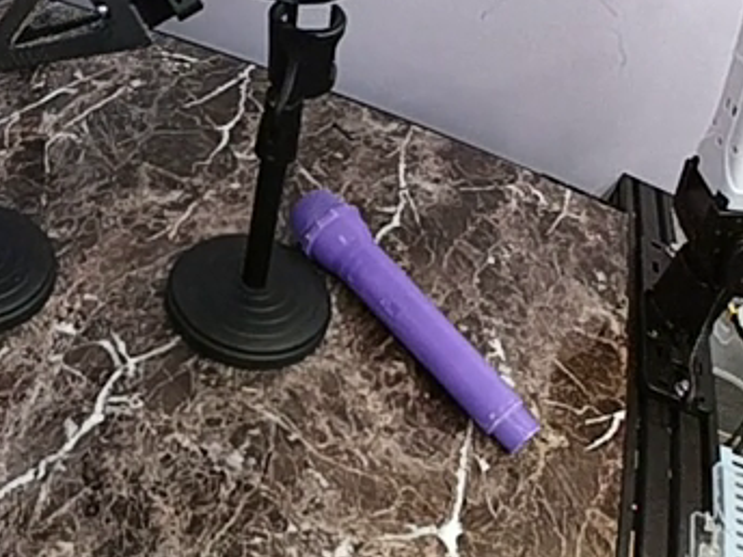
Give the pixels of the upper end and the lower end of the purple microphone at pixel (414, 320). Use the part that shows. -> (299, 201) and (527, 441)
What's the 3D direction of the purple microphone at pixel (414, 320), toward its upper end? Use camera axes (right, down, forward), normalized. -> (-0.65, -0.68, 0.34)
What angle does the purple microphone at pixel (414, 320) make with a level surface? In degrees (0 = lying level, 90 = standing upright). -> 4 deg.
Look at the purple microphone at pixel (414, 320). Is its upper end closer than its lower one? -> Nope.
